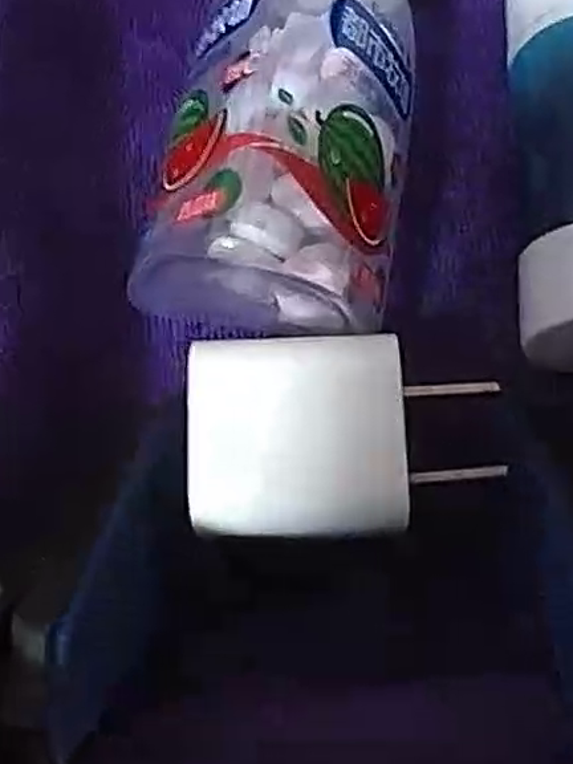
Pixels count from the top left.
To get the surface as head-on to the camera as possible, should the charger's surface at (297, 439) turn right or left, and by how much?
turn it right by 2°
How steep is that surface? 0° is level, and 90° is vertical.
2°
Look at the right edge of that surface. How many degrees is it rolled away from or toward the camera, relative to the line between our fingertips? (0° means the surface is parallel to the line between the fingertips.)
0°
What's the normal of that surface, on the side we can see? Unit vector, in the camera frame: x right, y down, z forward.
[-0.05, -0.19, -0.98]
